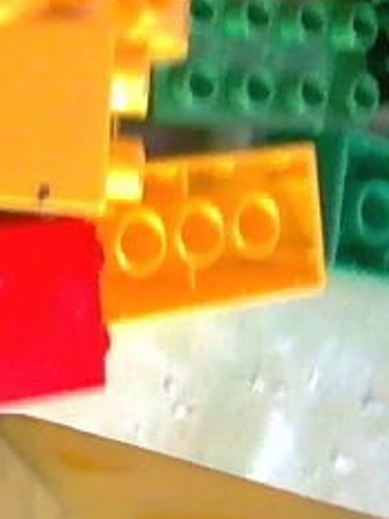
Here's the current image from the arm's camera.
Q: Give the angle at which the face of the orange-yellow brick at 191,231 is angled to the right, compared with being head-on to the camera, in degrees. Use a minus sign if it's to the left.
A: 47
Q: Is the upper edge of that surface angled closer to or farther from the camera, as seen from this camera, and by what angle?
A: 5 deg closer.
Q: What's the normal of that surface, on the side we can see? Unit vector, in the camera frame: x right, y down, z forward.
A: (0.73, 0.08, -0.67)
